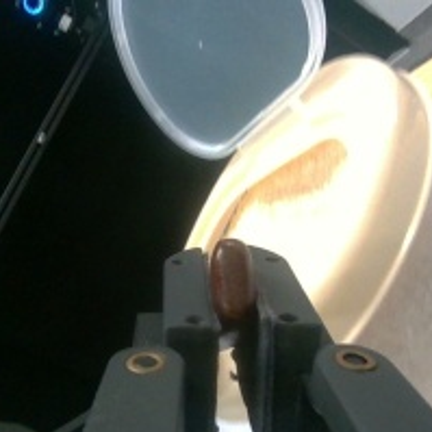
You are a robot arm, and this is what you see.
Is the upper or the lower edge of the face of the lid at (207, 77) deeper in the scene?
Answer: Lower.
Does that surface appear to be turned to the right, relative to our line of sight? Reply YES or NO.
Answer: NO
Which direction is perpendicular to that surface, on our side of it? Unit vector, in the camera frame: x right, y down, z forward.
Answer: [-0.62, 0.59, -0.52]
